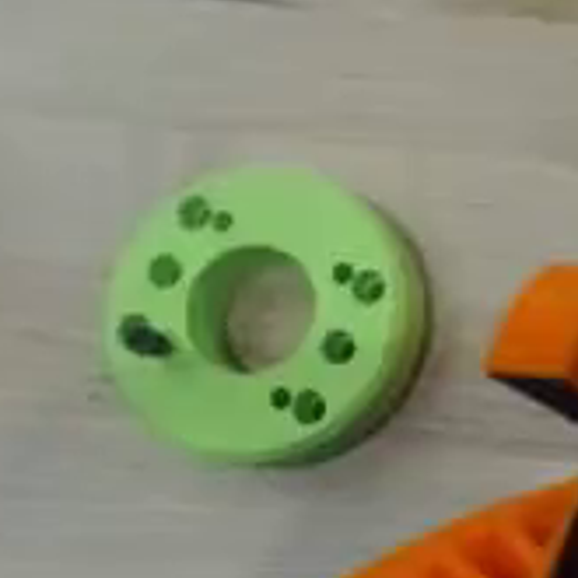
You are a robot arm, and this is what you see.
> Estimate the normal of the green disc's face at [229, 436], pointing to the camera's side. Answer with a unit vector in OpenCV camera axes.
[-0.42, -0.24, -0.87]
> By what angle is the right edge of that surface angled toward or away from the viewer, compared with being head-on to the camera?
28 deg toward the viewer
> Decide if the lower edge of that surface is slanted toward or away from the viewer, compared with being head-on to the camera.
toward the viewer
